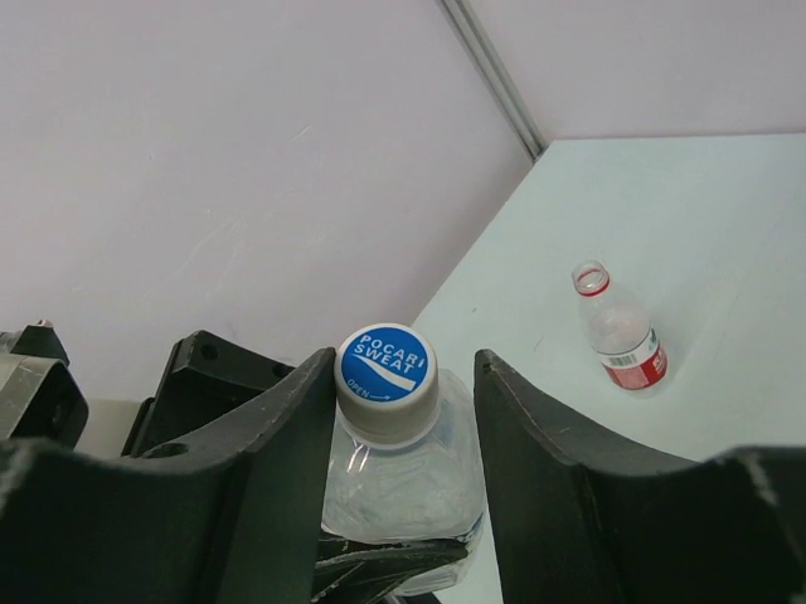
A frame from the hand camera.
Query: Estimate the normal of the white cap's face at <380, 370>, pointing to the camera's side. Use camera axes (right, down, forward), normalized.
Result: (-0.06, -0.46, -0.88)
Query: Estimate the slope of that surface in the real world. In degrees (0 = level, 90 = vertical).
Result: 38 degrees
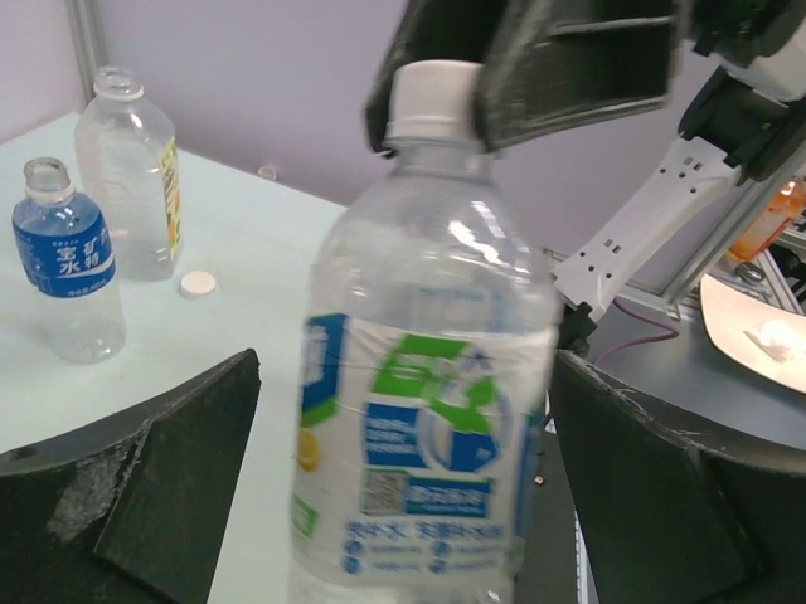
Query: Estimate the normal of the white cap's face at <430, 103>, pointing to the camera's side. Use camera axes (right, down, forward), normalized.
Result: (-0.65, 0.14, -0.75)
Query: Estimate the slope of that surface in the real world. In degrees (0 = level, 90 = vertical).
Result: 75 degrees
